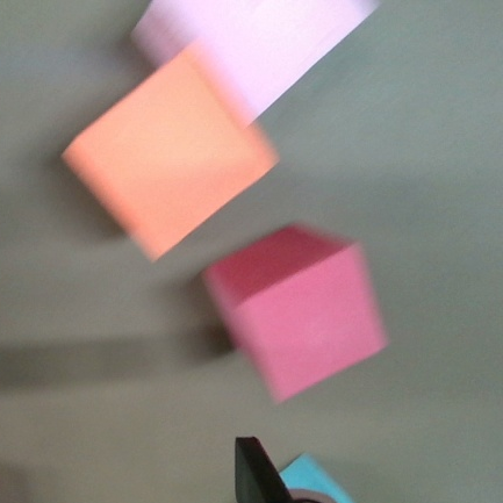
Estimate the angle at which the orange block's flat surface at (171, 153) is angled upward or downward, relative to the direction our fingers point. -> downward by 11 deg
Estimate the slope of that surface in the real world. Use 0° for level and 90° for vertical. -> 1 deg
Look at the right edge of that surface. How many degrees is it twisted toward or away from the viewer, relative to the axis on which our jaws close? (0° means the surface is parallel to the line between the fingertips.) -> away from the viewer by 7 deg
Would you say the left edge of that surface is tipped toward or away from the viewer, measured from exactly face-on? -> toward the viewer
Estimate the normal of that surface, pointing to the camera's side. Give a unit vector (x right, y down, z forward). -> x=0.37, y=0.23, z=-0.90
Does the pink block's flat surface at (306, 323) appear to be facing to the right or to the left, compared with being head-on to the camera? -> to the right
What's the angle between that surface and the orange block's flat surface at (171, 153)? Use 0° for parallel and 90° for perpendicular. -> 2 deg
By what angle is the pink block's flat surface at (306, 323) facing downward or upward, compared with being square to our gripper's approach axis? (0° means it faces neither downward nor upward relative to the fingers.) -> downward by 10 deg
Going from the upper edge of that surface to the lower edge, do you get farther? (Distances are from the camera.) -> yes
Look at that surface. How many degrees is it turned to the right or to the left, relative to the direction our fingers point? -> to the right by 6 deg
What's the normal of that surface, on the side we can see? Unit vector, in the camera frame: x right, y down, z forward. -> x=0.35, y=0.23, z=-0.91
